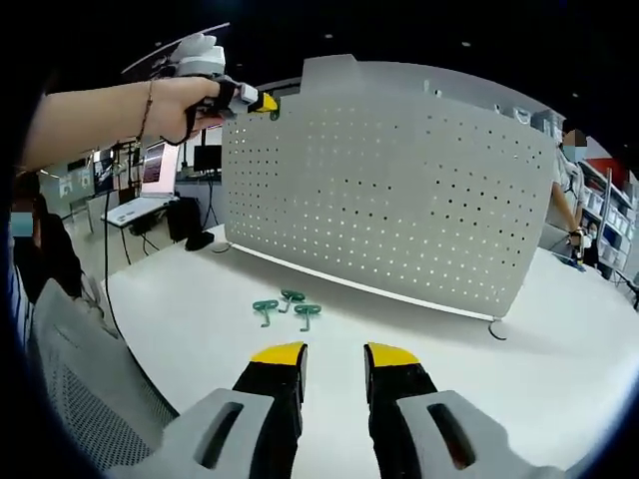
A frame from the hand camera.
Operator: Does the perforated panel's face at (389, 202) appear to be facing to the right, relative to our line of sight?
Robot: No
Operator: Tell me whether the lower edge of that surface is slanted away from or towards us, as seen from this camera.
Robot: Away
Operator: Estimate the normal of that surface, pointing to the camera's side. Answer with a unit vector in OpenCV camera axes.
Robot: [-0.45, 0.32, -0.83]
